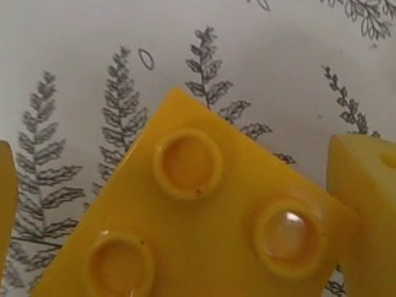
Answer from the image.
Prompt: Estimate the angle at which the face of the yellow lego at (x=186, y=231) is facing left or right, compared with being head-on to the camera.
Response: left by 6°

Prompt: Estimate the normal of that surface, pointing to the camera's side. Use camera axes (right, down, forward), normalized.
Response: (-0.08, -0.02, -1.00)

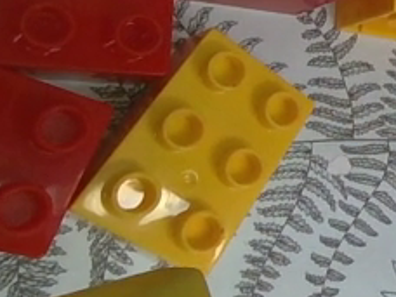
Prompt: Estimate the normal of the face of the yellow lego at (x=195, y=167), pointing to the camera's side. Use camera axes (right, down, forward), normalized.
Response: (0.30, -0.05, -0.95)

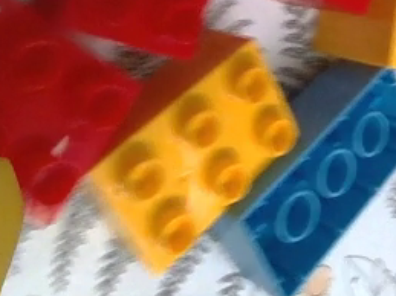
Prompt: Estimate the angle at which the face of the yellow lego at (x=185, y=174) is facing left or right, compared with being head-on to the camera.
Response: right by 33°

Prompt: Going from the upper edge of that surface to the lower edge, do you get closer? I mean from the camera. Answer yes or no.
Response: no

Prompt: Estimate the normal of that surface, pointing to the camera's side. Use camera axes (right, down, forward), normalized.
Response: (0.53, 0.25, -0.81)

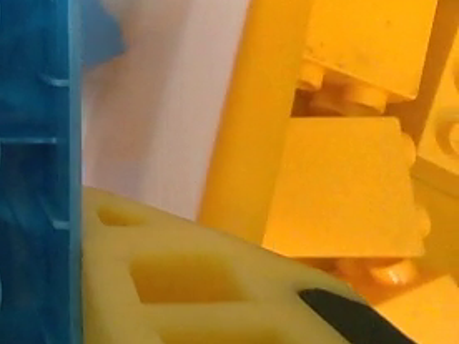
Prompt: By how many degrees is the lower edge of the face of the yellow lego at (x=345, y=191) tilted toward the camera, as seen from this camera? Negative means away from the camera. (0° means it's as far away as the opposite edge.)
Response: -1

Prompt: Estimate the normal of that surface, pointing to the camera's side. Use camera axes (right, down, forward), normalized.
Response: (0.37, 0.01, -0.93)

